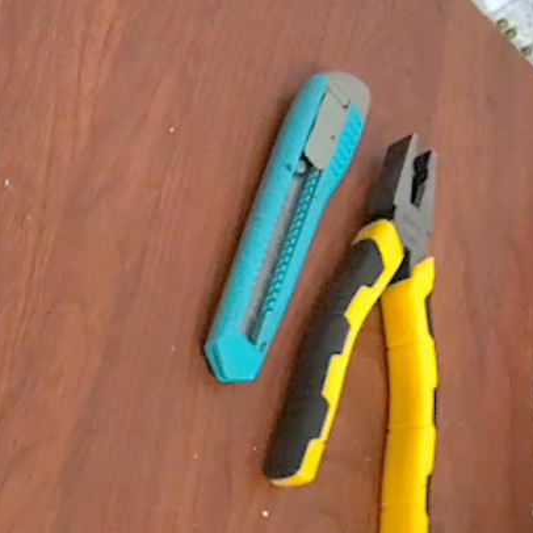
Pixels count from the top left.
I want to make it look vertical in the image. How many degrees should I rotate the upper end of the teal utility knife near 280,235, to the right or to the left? turn it 21 degrees to the left
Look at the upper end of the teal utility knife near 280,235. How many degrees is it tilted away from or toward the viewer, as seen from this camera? 41 degrees away from the viewer
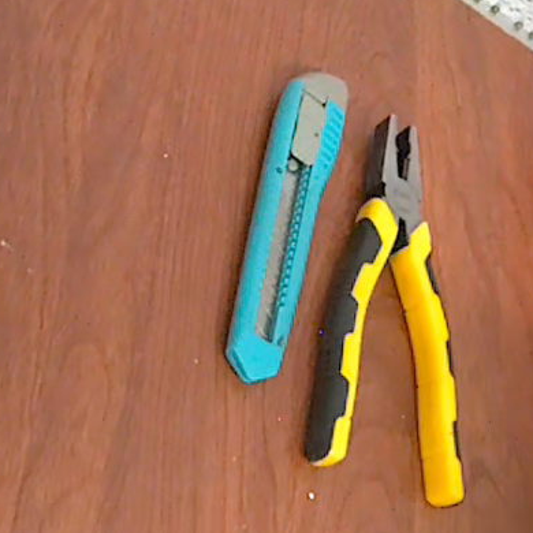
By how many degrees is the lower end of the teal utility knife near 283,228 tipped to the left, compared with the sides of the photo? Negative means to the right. 13
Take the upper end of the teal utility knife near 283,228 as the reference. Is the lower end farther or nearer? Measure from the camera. nearer
